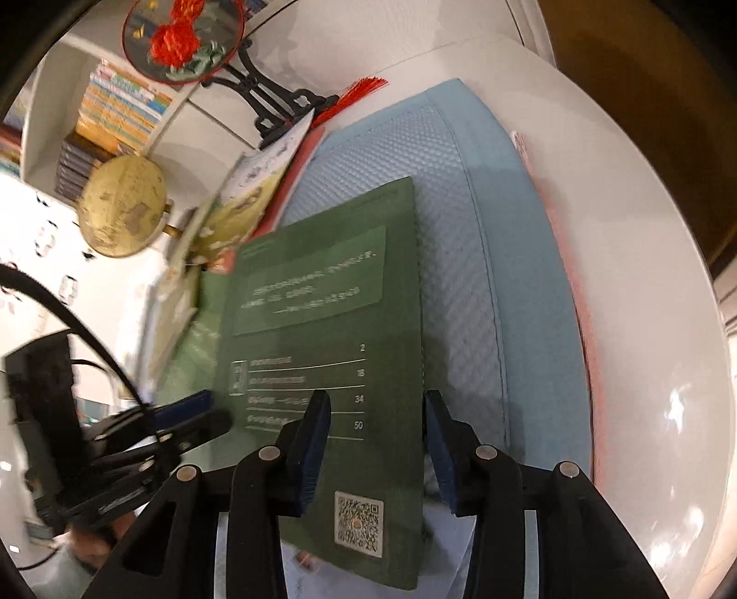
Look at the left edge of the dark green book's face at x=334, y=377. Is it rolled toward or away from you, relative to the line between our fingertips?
Away
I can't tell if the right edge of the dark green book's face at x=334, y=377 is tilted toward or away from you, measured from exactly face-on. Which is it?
Toward
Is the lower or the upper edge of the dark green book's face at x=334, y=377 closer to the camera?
Lower
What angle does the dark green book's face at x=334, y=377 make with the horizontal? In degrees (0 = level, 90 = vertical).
3 deg
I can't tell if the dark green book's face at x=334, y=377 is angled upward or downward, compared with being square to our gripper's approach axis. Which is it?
Up
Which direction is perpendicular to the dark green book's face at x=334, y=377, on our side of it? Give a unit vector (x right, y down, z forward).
(-0.46, -0.39, -0.80)
